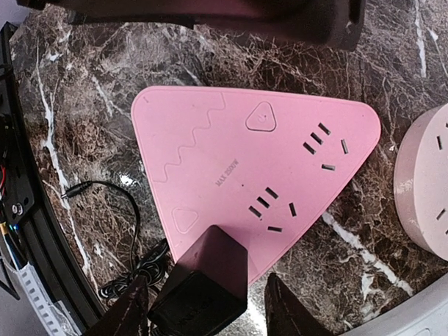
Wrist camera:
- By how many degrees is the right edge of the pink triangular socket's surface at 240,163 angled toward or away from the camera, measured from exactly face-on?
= toward by 2°
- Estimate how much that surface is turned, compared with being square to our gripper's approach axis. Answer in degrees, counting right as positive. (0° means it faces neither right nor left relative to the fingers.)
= -10
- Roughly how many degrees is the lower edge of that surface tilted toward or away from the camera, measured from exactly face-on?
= away by 3°
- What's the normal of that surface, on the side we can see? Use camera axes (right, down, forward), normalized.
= x=-0.09, y=0.06, z=-0.99
